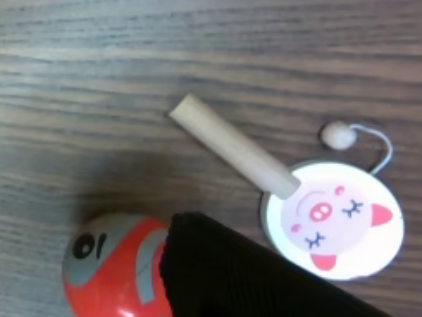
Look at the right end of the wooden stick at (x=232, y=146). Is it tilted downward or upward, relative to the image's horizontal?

down

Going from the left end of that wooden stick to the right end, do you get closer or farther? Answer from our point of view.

farther

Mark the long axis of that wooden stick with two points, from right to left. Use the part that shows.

(x=294, y=193) and (x=177, y=104)

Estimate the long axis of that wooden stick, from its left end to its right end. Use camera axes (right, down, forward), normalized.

(0.74, 0.64, 0.20)

